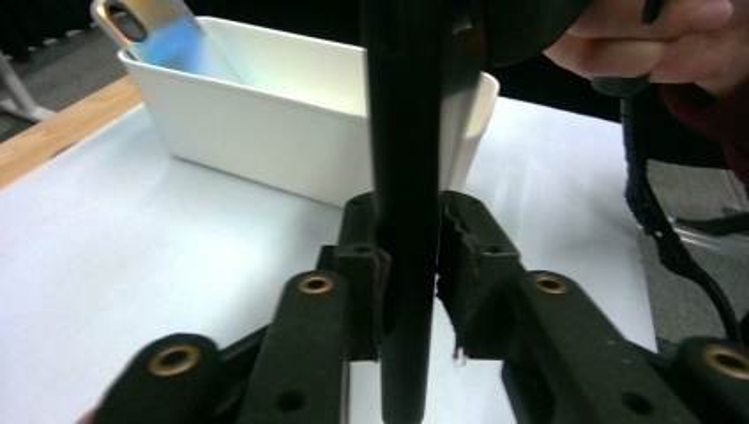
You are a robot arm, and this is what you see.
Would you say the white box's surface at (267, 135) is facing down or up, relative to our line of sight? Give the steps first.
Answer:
Normal (right, down, forward): x=-0.35, y=0.69, z=-0.64
Result: Down.
